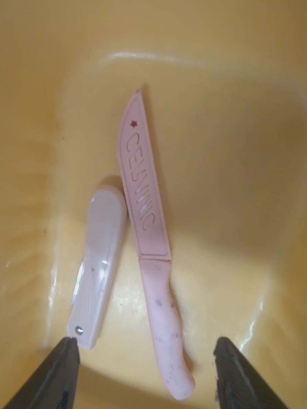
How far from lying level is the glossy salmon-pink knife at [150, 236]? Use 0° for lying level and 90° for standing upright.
3 degrees

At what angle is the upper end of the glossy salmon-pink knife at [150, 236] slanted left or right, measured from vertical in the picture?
left by 9 degrees

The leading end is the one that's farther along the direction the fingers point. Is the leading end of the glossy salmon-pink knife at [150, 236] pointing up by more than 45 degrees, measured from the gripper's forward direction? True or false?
true

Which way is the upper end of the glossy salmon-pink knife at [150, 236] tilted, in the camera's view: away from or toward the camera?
toward

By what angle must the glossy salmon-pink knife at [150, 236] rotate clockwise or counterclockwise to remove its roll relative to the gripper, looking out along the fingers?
turn it clockwise by 11 degrees

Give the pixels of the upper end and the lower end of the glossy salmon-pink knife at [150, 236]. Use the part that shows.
[126, 92] and [176, 400]

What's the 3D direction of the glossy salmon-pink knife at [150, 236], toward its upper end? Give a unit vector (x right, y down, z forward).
x=-0.17, y=-0.98, z=-0.08

